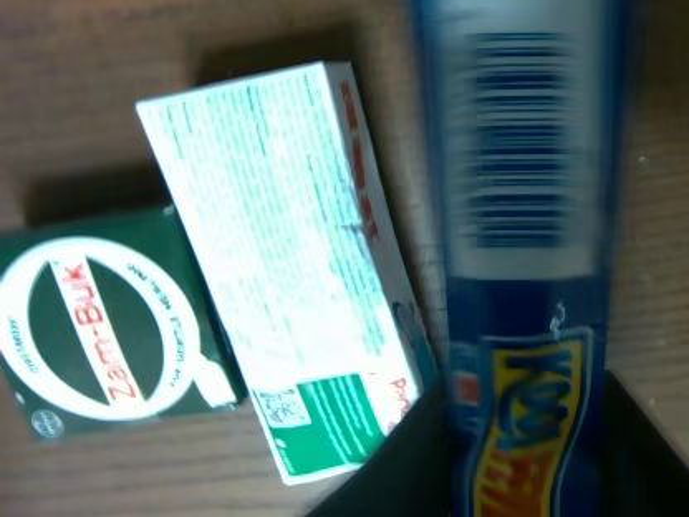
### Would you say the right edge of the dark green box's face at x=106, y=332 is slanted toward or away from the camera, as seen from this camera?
toward

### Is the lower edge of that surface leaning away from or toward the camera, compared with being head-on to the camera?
away

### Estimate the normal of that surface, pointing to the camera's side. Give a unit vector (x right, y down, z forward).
(-0.28, 0.32, -0.91)

